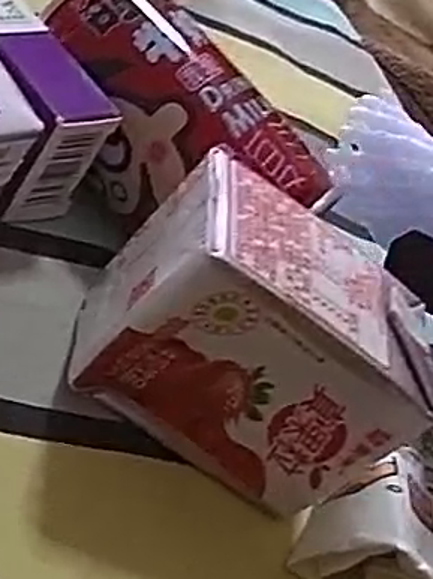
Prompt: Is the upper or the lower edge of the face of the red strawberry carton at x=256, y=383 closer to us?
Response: Upper

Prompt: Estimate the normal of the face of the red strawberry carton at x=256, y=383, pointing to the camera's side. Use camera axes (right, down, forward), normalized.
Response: x=-0.07, y=0.64, z=-0.77

